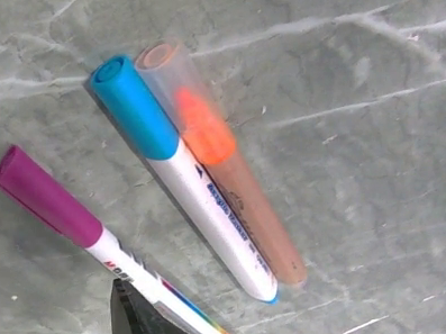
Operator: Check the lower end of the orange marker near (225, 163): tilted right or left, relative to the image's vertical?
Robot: Right
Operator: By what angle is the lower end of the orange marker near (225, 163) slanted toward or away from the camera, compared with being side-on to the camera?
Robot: 47 degrees away
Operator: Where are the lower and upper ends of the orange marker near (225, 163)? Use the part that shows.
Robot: (299, 284) and (152, 46)
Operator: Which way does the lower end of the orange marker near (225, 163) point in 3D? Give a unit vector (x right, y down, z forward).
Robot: (0.39, 0.62, 0.68)
